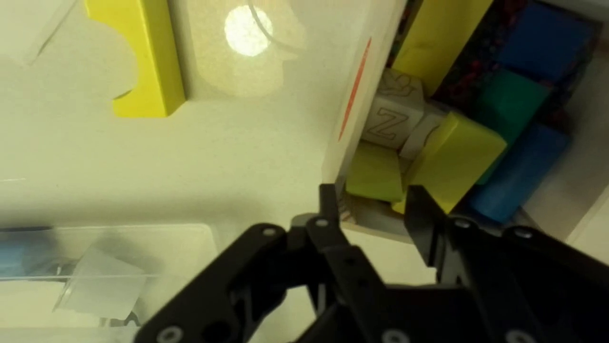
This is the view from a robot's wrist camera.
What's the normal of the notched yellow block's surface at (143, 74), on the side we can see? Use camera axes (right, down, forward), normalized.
(-0.05, 0.48, -0.87)
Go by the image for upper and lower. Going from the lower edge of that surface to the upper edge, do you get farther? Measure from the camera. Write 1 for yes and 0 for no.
0
